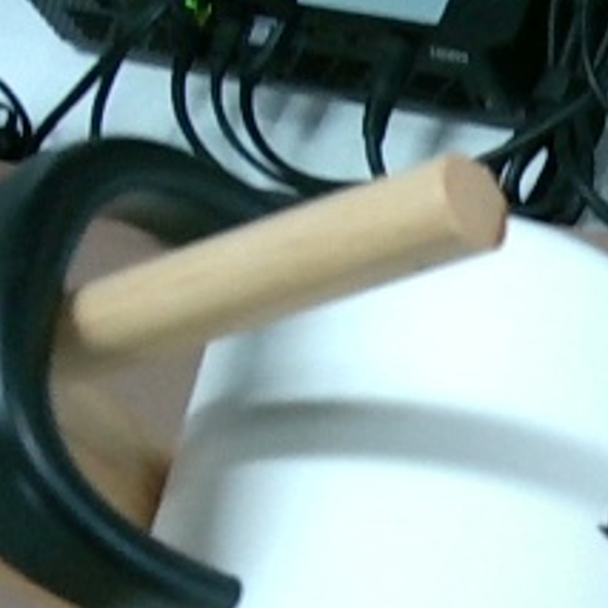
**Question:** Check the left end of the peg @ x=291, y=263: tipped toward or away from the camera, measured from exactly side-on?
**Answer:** away from the camera

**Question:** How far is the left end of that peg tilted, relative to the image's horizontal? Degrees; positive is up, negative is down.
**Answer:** -20

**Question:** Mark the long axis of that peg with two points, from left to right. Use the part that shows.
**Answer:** x=58, y=346 and x=499, y=188

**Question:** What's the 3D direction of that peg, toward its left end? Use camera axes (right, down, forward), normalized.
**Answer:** [-0.72, 0.30, 0.62]

